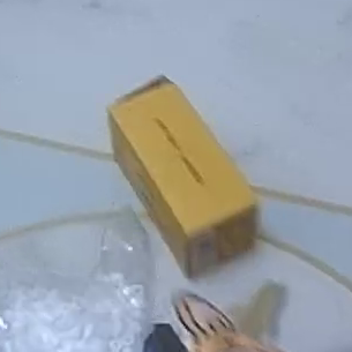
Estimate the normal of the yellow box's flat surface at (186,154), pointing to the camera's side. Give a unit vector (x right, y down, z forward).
(-0.07, -0.58, -0.81)
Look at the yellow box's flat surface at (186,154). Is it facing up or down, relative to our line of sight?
Up
